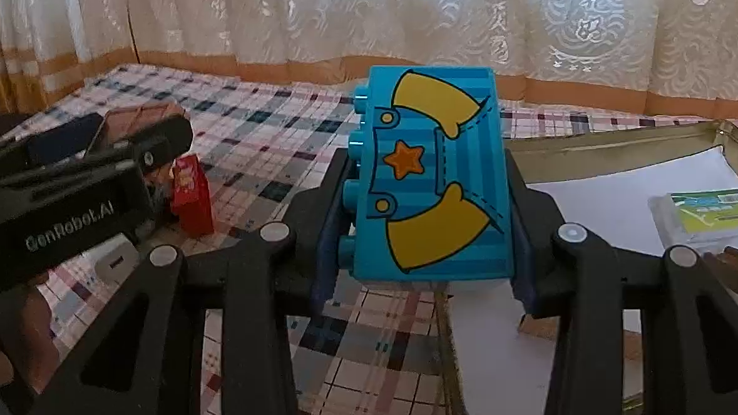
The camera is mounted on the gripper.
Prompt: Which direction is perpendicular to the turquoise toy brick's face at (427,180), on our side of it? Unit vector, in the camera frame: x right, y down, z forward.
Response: (-0.10, -0.30, -0.95)

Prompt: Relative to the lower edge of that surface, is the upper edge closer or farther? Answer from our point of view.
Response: Farther.

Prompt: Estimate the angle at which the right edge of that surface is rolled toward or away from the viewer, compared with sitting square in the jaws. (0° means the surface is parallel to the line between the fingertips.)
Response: Away from the viewer by 1°.

